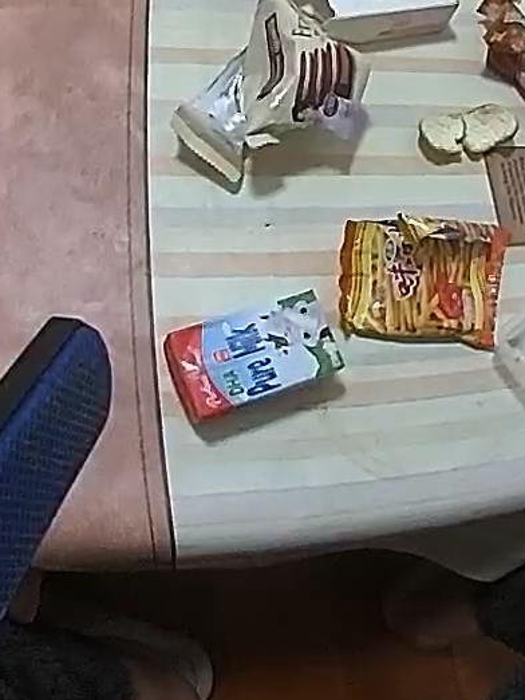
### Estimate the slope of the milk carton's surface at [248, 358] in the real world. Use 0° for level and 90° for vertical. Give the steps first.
Normal (right, down, forward): [0.12, -0.21, -0.97]
Up: [0.15, -0.22, -0.97]
Result: 2 degrees

